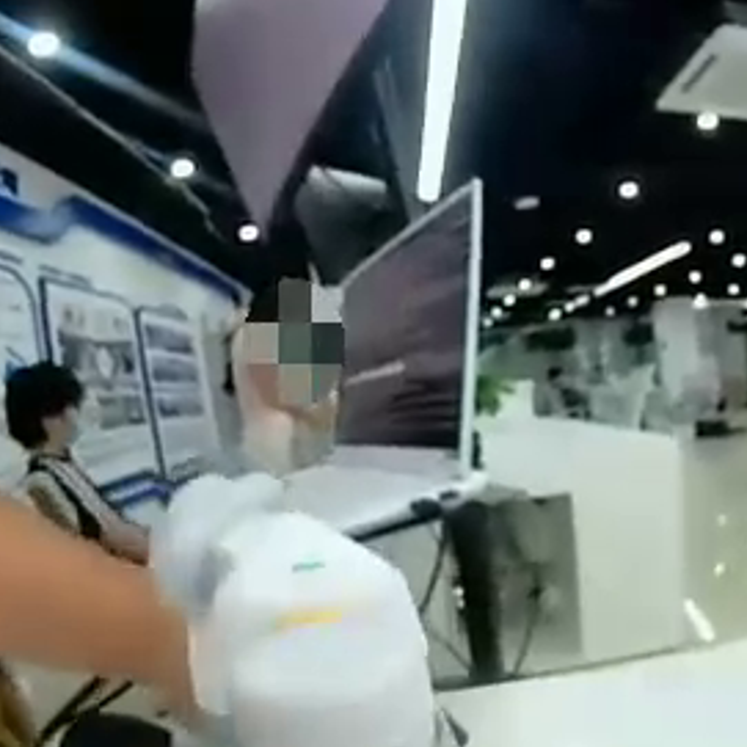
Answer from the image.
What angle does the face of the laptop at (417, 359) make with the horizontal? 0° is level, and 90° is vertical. 76 degrees.
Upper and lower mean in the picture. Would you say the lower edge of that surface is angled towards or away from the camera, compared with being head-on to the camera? Towards the camera.
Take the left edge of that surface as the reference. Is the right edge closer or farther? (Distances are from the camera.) Closer.
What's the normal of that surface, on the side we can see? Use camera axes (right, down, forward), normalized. x=-0.93, y=-0.11, z=-0.34
